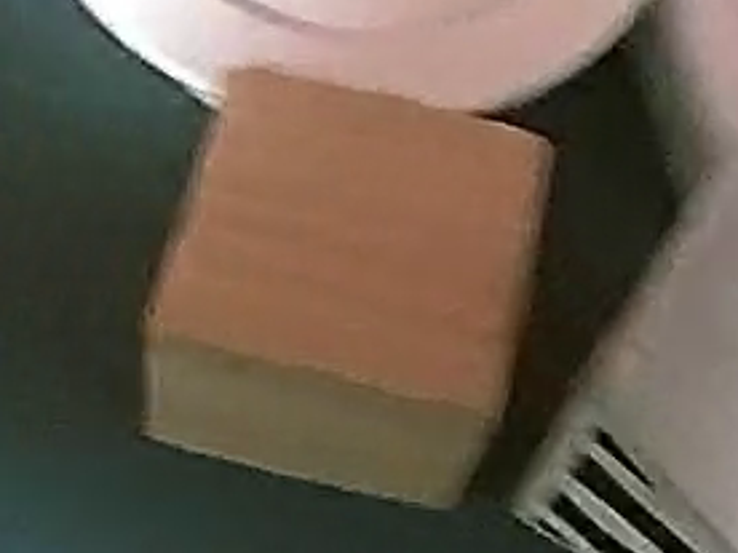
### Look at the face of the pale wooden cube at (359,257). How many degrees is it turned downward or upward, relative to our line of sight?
up by 26 degrees

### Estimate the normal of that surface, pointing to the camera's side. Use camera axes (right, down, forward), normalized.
(0.08, -0.42, -0.90)

